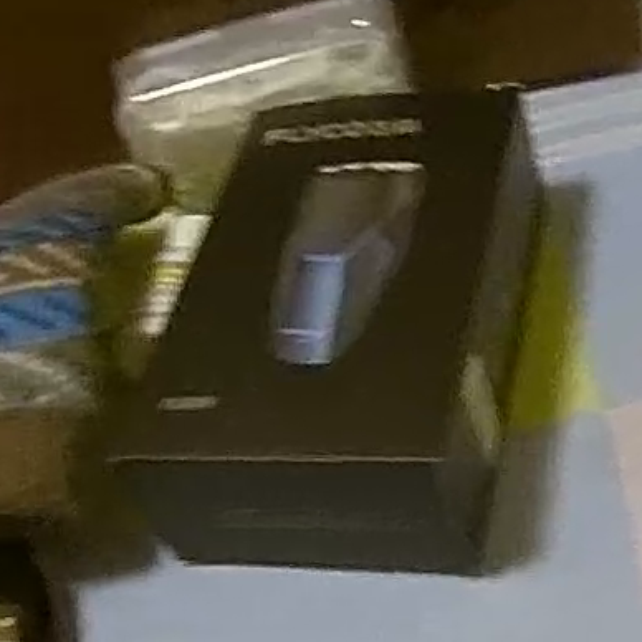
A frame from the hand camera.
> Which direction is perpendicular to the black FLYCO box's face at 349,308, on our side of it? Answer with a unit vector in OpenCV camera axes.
(-0.28, -0.66, -0.70)
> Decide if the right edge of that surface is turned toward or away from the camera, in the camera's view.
toward
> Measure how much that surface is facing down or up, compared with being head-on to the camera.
44° up
